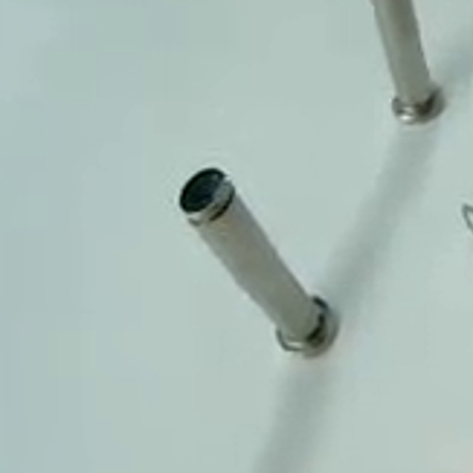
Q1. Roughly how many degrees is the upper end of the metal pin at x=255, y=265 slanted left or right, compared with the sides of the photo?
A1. 37° left

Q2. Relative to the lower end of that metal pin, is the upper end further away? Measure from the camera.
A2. no

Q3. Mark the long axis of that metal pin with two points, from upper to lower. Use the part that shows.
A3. x=191, y=176 and x=323, y=349

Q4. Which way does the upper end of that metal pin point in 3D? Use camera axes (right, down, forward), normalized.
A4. (-0.44, -0.56, -0.70)

